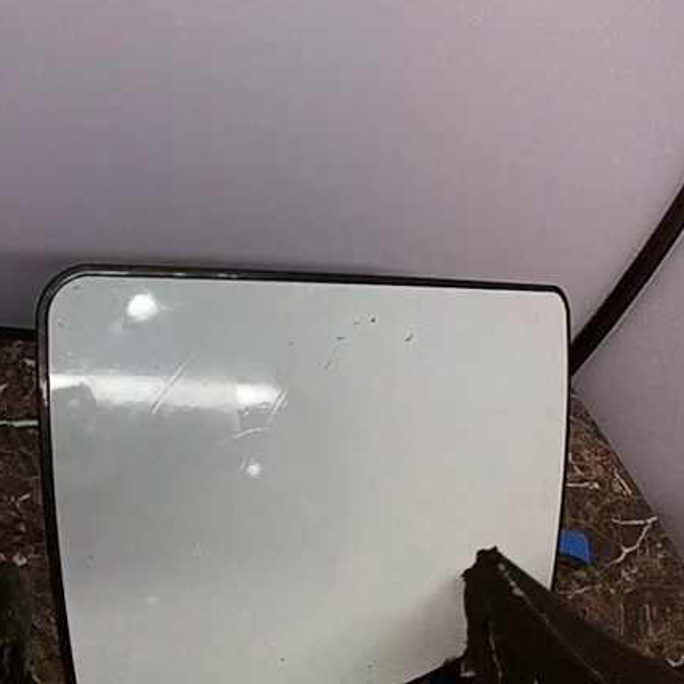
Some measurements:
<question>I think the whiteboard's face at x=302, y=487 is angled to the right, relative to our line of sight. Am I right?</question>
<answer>Yes</answer>
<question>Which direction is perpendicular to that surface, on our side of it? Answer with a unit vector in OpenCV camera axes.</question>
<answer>x=0.56, y=-0.02, z=-0.83</answer>
